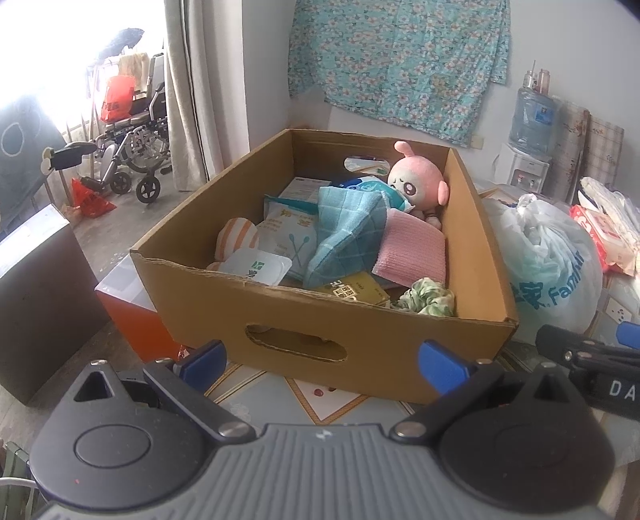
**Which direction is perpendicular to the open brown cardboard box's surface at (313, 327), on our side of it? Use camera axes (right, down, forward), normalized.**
[-0.25, 0.60, -0.76]

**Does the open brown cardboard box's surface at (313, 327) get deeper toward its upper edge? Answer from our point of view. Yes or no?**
No.

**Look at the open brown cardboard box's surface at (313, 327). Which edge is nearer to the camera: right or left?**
Right.

